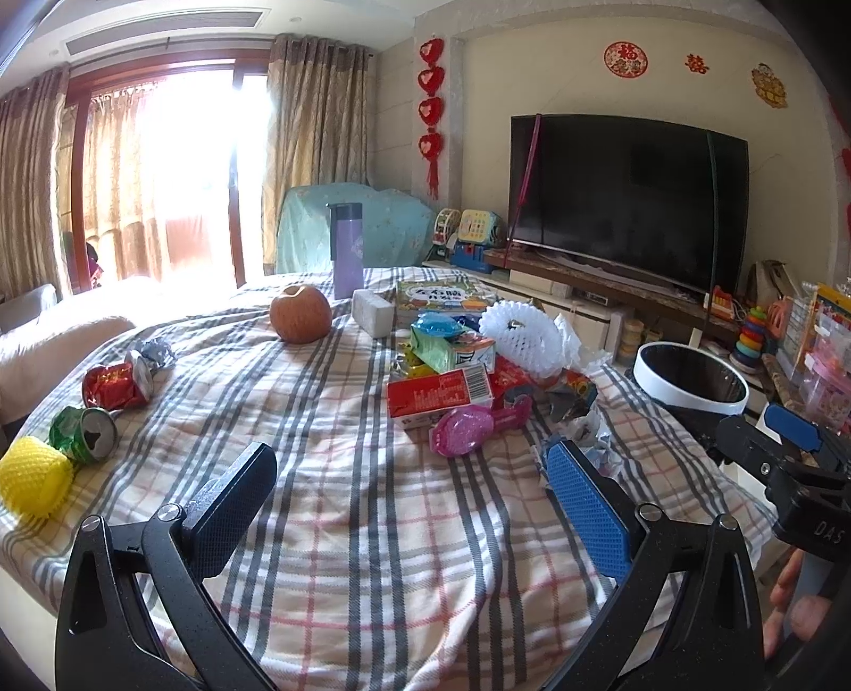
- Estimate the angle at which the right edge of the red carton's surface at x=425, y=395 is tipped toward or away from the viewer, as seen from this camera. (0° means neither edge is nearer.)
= toward the viewer by 7 degrees
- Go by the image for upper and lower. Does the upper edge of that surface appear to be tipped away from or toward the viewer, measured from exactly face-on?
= away from the viewer
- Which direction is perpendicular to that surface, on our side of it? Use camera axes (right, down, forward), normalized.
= (-0.11, -0.49, -0.87)
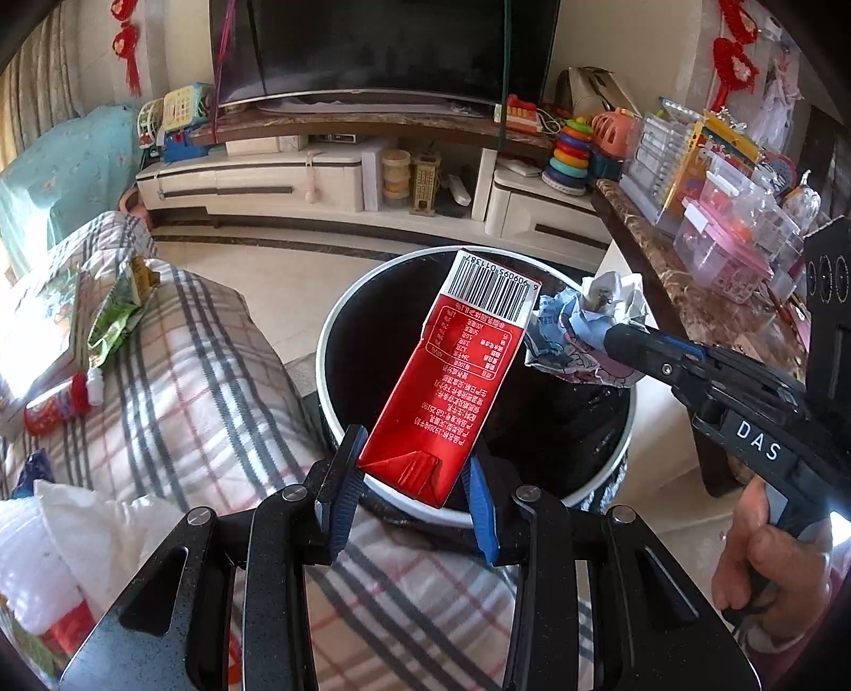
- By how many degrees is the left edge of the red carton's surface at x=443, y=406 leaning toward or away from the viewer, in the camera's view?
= toward the viewer by 4 degrees
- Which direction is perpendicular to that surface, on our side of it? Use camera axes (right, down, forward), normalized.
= (0.02, -0.25, -0.97)
